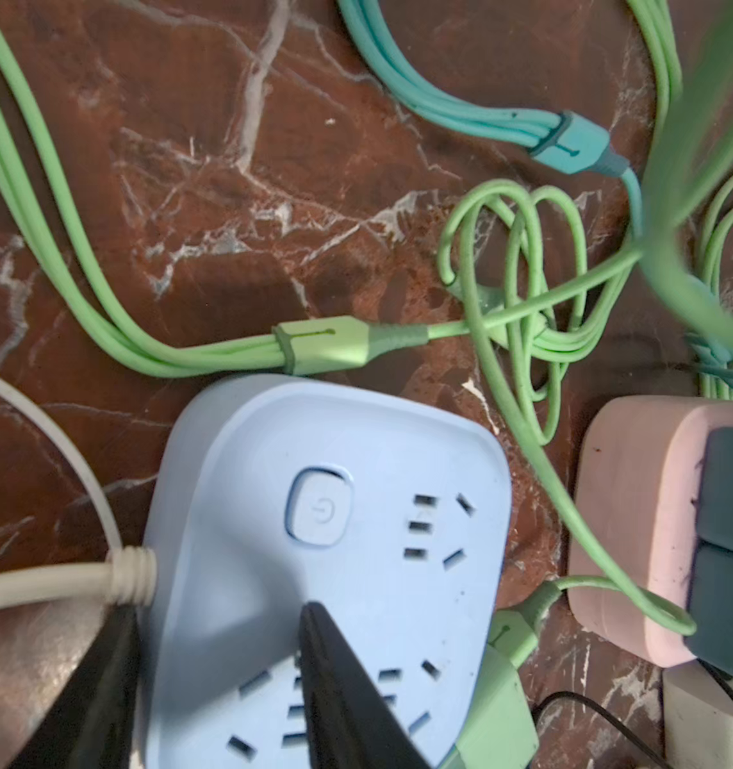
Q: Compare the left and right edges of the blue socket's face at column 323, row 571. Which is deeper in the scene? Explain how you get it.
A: Normal (right, down, forward): x=0.65, y=0.10, z=-0.76
Result: Right.
